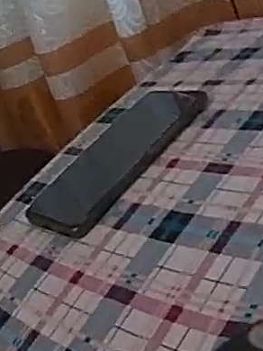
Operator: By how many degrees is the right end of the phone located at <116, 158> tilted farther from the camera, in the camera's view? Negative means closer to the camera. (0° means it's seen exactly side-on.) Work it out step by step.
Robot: Ends: right <197, 82>; left <41, 237>
Axis, left to right (right, down, forward): [0.65, -0.62, 0.44]
Result: 27
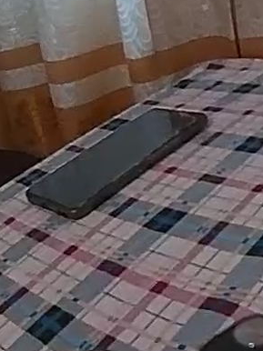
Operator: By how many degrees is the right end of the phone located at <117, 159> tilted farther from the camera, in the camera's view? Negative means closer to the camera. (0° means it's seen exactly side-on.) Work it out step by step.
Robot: Ends: right <201, 106>; left <35, 213>
Axis, left to right (right, down, forward): [0.74, -0.47, 0.48]
Result: 29
